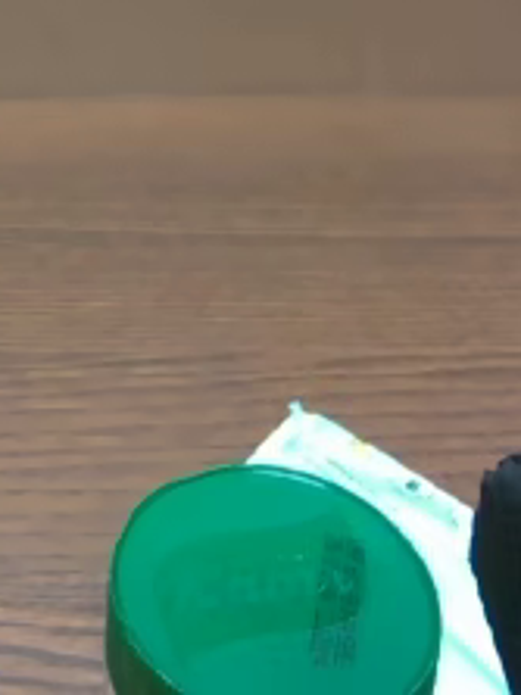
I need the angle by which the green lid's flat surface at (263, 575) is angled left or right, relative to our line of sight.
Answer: 8 degrees right
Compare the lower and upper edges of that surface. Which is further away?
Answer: Upper
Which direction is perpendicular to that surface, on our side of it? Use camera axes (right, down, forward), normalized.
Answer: x=0.08, y=-0.83, z=-0.55
